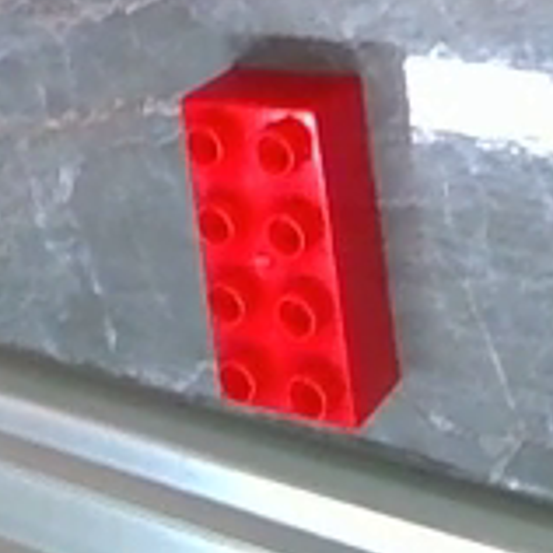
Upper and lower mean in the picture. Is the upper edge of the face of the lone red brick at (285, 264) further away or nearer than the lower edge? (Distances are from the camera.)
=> nearer
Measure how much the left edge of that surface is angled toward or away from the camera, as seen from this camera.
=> 32 degrees away
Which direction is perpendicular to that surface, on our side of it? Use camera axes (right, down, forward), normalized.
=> [-0.49, 0.41, -0.77]
